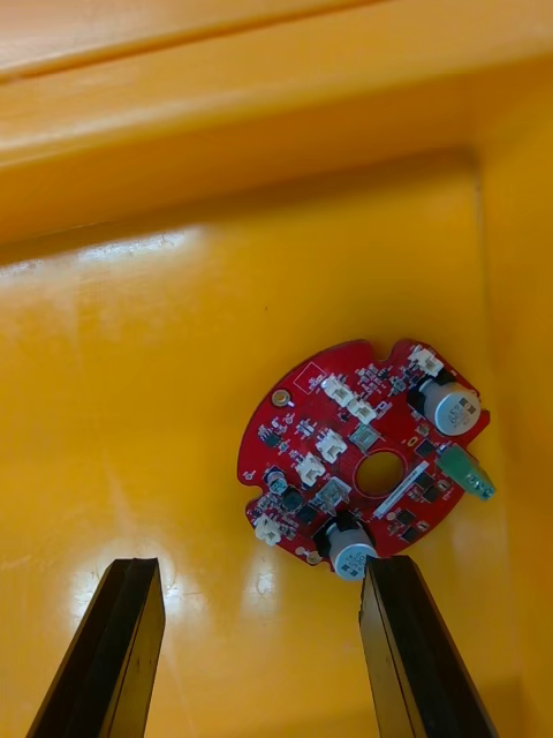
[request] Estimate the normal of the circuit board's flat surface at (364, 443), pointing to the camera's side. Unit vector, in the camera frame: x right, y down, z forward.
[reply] x=0.18, y=0.33, z=-0.93
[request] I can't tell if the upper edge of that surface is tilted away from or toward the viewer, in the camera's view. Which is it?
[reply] Toward.
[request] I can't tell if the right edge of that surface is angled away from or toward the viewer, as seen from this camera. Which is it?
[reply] Away.
